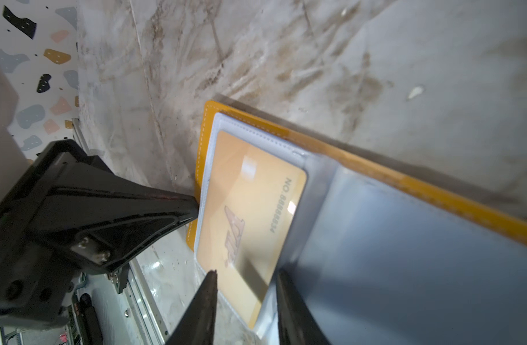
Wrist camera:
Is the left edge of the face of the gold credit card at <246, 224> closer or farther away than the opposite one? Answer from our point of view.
farther away
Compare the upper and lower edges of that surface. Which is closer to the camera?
upper
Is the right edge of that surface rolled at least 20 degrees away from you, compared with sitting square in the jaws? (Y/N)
N
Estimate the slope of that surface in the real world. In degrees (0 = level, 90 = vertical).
2 degrees
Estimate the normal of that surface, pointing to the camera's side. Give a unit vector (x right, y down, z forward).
(-0.62, 0.09, -0.78)
